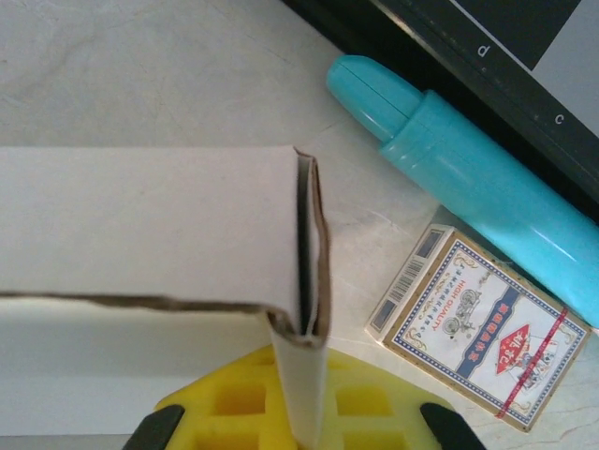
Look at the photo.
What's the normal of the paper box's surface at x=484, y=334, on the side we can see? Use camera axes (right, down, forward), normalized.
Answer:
x=0.16, y=0.06, z=-0.99
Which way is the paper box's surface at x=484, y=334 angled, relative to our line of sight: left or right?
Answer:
right
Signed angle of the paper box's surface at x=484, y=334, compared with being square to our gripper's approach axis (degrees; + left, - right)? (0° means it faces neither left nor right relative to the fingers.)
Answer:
-10
